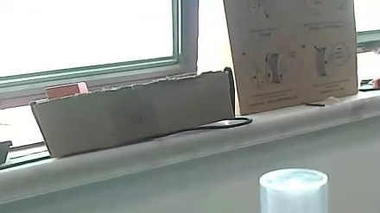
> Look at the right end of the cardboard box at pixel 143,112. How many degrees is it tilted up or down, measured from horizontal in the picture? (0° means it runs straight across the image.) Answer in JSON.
{"direction": "up", "degrees": 13}
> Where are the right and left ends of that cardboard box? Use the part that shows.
234,91 and 41,136
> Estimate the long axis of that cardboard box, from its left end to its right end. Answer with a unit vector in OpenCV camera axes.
x=0.96, y=-0.25, z=0.10
